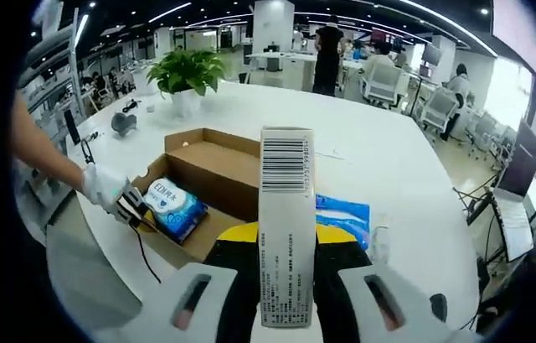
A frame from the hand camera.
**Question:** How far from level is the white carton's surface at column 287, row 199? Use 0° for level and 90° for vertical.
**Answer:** 38 degrees

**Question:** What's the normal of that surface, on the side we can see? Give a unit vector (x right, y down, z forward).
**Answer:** (-0.03, -0.16, -0.99)

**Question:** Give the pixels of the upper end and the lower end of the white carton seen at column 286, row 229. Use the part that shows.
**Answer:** column 285, row 127 and column 286, row 327

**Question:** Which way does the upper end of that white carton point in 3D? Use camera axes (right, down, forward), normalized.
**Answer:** (0.02, -0.98, 0.20)

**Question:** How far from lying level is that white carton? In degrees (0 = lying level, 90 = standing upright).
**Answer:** 36 degrees

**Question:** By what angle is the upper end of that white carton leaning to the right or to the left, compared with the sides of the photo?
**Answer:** 0 degrees

